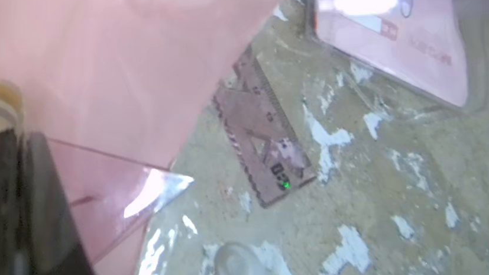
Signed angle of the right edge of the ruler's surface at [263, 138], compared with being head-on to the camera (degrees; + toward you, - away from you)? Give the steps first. Normal (right, down, forward): (0.61, -0.12, -0.78)
Result: -40
